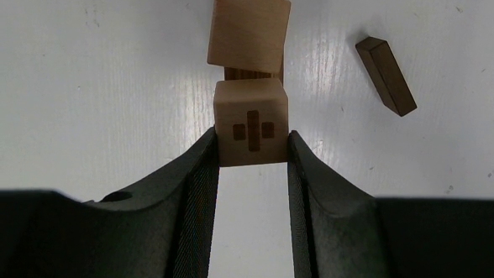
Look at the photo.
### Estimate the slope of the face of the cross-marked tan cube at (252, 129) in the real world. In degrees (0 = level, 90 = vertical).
3 deg

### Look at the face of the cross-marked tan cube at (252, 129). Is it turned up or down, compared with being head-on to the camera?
down

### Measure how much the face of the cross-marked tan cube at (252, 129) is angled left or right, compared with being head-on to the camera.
right by 3 deg

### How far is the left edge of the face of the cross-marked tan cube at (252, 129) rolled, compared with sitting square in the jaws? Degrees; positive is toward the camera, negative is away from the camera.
6

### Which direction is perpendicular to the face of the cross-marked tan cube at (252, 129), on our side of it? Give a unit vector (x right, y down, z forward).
[0.03, 0.44, -0.90]

